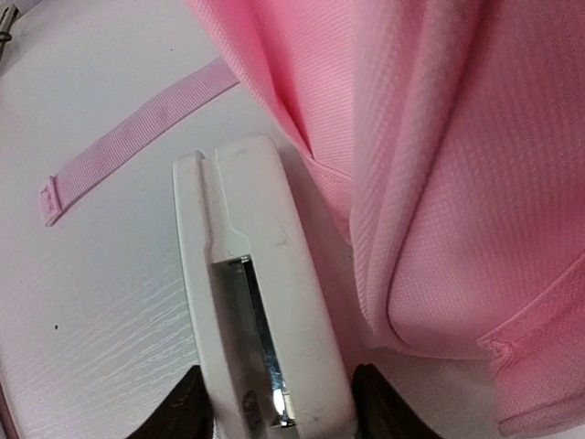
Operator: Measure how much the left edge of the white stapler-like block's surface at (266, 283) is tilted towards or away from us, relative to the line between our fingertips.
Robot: 6 degrees away from us
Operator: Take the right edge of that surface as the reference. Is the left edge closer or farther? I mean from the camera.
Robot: farther
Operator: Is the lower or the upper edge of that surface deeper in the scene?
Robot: the upper edge
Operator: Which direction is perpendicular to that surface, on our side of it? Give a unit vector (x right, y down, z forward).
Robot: (-0.09, -0.37, -0.92)
